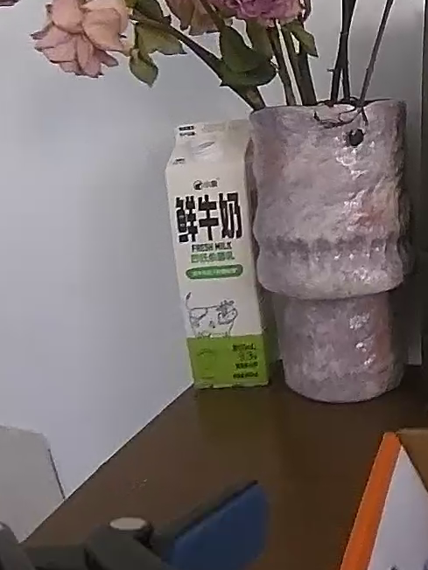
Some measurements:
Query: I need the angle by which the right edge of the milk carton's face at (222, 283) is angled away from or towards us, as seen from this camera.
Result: 15° towards us
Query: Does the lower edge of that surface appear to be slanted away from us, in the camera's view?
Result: Yes
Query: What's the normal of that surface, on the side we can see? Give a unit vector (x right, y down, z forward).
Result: [-0.26, 0.25, -0.93]
